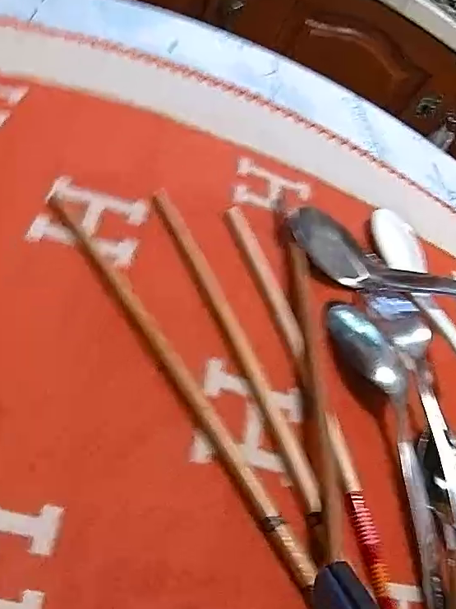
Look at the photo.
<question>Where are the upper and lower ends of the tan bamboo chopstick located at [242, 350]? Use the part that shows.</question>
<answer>[157, 192] and [318, 513]</answer>
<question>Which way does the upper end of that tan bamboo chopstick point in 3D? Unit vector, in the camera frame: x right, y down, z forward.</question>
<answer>(-0.43, -0.82, 0.37)</answer>
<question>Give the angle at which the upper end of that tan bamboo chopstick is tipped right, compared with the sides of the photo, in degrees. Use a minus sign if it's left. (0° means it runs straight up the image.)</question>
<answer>-27</answer>
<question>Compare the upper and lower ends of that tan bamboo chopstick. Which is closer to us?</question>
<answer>The lower end.</answer>
